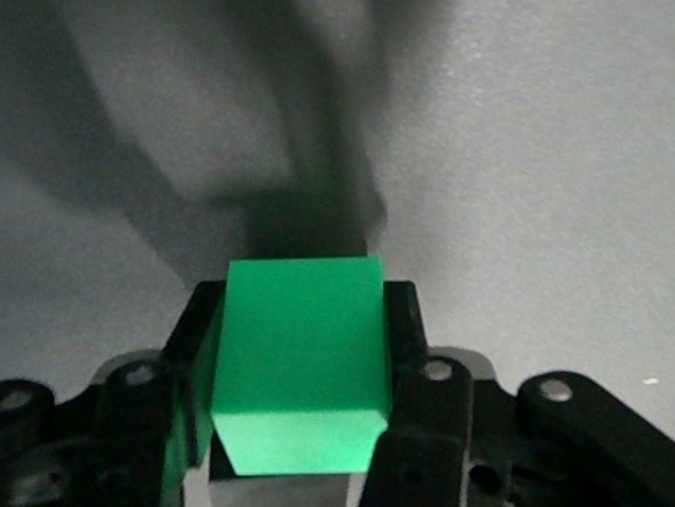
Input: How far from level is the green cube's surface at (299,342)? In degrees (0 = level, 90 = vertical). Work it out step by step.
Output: Normal (right, down, forward): [-0.05, -0.58, -0.81]
Up: [0.09, 0.79, -0.61]
Result: 88 degrees
